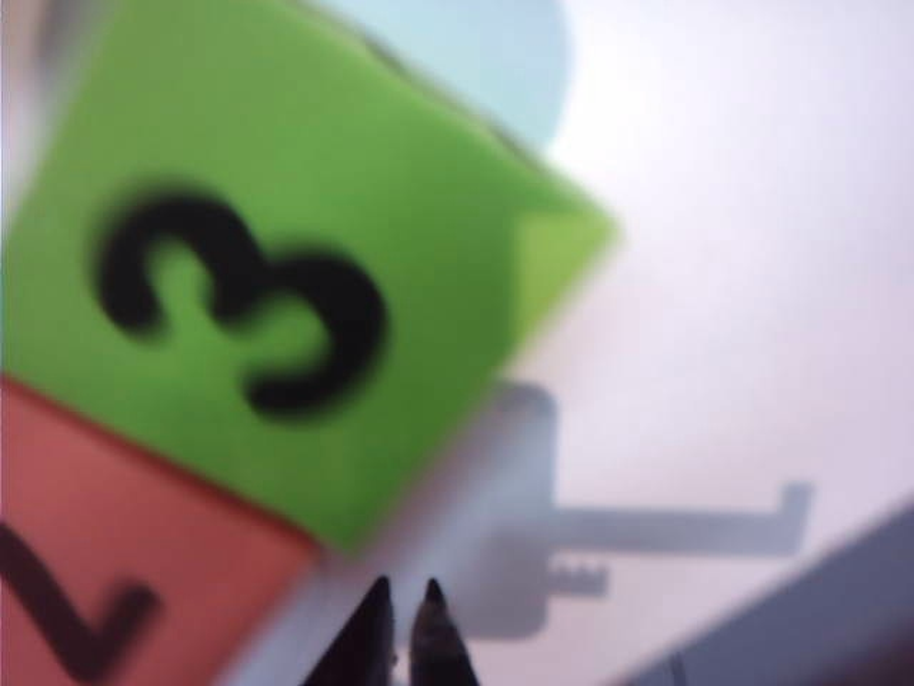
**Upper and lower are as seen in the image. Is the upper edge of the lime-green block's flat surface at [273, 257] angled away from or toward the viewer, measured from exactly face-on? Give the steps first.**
Normal (right, down, forward): x=-0.06, y=0.35, z=-0.94
Result: toward

